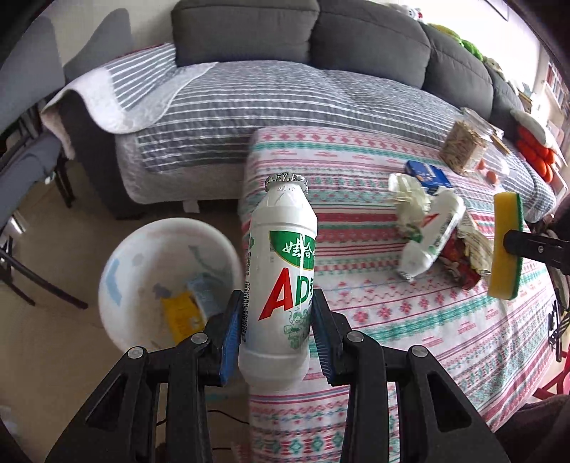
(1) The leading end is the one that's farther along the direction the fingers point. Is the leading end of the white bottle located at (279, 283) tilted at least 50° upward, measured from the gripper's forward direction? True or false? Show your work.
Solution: Ends: upper (289, 173); lower (268, 393)
Axis, lower to upper (right, down, forward): (0.09, -0.98, 0.18)
Fingers: (-0.04, -0.23, 0.97)
Result: True.
